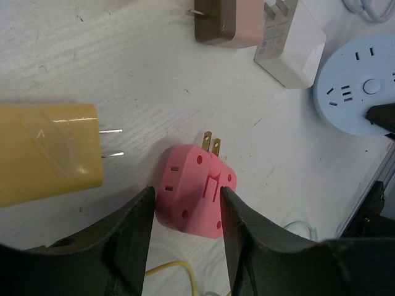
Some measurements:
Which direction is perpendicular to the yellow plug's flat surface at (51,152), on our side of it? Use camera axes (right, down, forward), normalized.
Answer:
[0.62, 0.11, -0.78]
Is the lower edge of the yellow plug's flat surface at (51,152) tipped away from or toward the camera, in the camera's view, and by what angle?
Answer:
7° away from the camera
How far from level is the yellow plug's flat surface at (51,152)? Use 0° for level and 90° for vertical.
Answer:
2°
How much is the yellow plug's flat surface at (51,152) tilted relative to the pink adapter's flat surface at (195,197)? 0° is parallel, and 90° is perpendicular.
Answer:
8°
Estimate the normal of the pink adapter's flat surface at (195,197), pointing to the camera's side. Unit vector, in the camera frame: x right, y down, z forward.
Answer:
[0.72, 0.05, -0.69]
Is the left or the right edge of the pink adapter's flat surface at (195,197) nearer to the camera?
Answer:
the left edge
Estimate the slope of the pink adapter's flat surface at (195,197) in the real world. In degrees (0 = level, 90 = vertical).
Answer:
10°
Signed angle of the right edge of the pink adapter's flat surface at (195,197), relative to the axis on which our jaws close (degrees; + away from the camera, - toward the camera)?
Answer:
46
